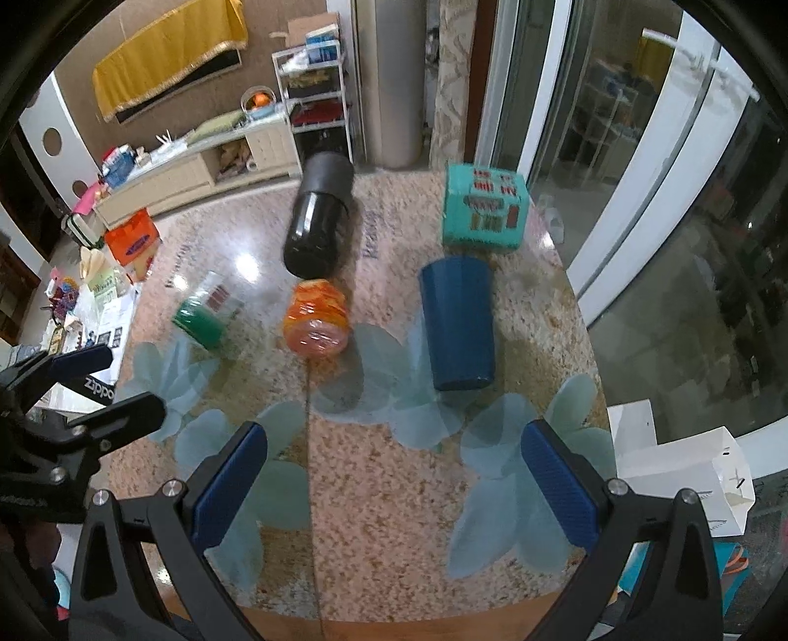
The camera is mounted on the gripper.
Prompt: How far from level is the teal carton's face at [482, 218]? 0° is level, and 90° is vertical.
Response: 61 degrees

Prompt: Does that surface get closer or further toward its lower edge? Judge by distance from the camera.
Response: further

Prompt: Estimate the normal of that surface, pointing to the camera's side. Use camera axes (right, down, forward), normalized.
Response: (-0.15, 0.53, -0.83)

